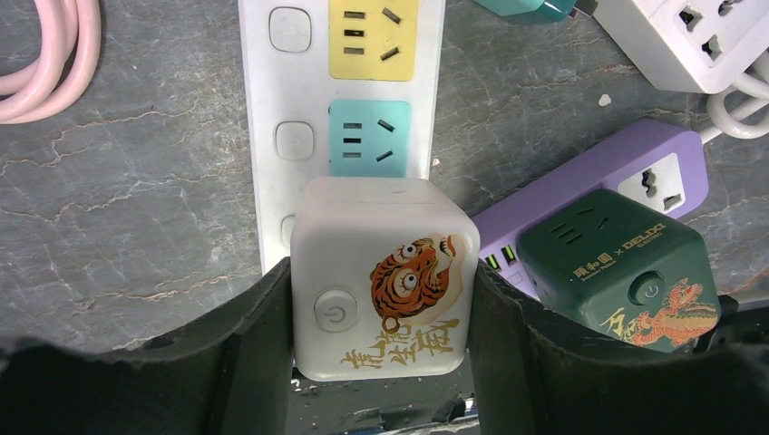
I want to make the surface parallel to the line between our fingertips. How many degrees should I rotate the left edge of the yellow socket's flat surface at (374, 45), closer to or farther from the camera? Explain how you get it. Normal (right, down, forward): [0.15, 0.39, -0.91]
Line between the fingertips: [1.00, 0.00, -0.01]
Result: turn it farther from the camera by 9 degrees
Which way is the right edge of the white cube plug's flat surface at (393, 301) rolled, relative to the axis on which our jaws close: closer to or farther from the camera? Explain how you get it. Normal (right, down, forward): [0.15, 0.30, -0.94]
Line between the fingertips: [1.00, 0.00, -0.01]
Result: farther
